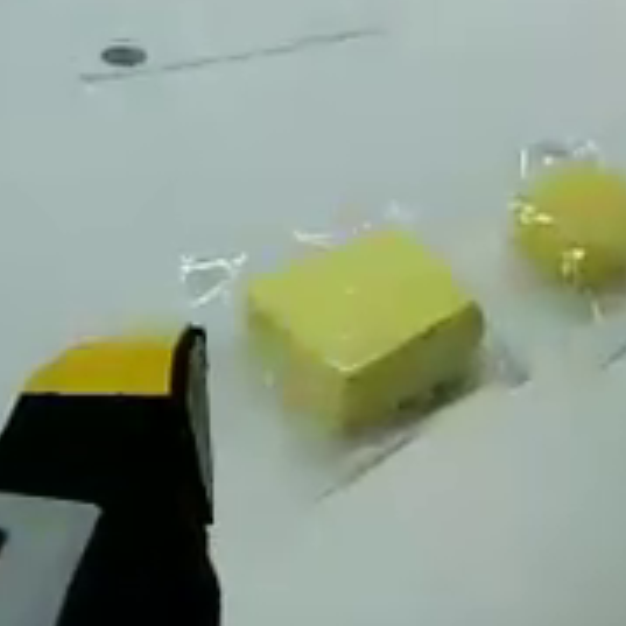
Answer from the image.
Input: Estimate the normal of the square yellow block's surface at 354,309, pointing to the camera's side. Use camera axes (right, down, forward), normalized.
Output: [0.03, -0.73, -0.68]
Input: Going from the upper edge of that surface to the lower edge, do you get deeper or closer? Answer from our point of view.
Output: closer
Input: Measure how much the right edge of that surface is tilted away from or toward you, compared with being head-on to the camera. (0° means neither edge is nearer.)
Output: 5° away
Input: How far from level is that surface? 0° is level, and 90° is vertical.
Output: 1°
